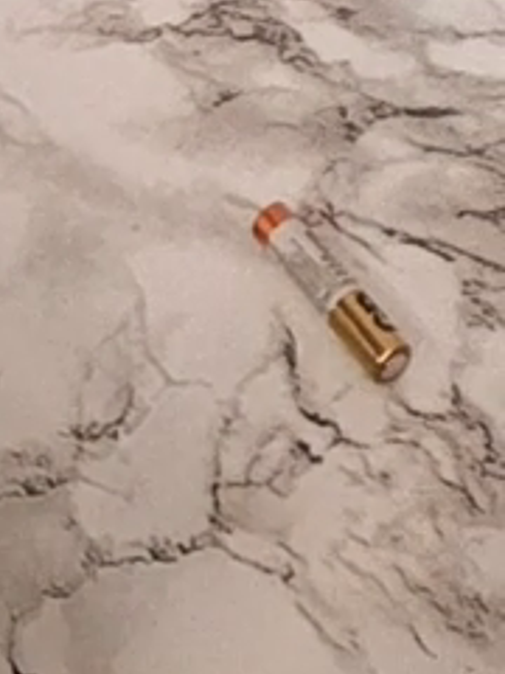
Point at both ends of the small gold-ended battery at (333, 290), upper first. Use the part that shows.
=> (262, 211) and (400, 374)
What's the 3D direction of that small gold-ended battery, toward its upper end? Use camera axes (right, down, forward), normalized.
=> x=-0.58, y=-0.70, z=0.42
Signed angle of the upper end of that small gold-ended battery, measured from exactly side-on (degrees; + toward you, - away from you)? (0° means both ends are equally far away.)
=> -24
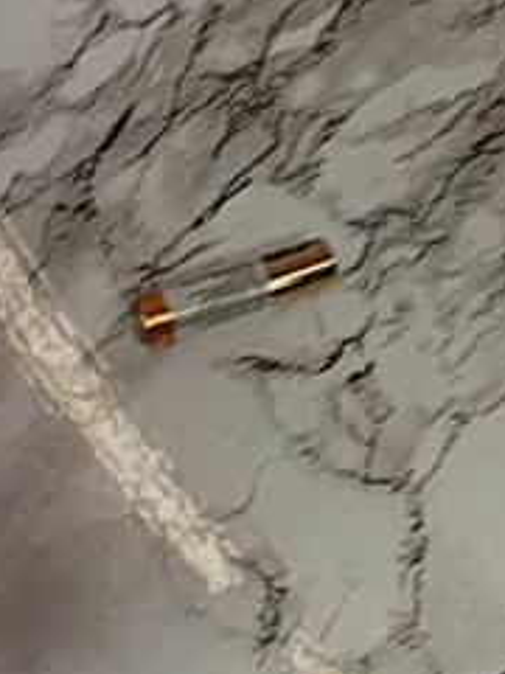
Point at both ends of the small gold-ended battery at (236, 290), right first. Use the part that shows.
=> (335, 256) and (137, 323)
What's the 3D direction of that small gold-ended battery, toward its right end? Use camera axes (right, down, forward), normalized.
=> x=0.92, y=-0.33, z=0.20
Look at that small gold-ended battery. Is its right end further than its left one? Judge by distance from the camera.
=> yes
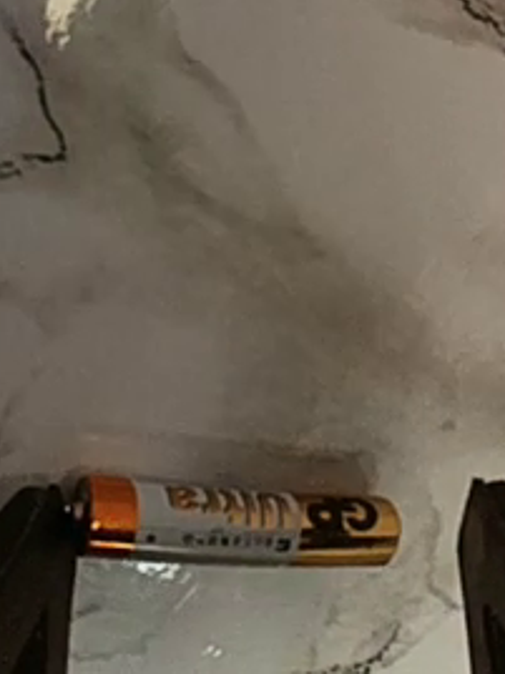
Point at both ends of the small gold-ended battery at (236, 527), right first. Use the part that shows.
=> (400, 533) and (72, 510)
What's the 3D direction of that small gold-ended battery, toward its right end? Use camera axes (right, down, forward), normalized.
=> x=0.93, y=0.14, z=0.33
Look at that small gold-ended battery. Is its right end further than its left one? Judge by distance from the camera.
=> yes
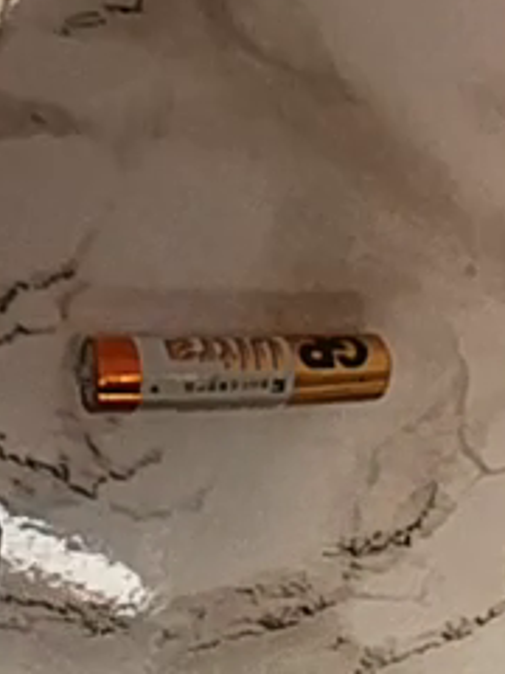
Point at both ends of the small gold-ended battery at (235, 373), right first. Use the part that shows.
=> (391, 365) and (79, 374)
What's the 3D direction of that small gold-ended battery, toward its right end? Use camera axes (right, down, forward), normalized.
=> x=0.92, y=-0.02, z=0.38
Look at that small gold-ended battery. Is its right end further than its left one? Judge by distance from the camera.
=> yes
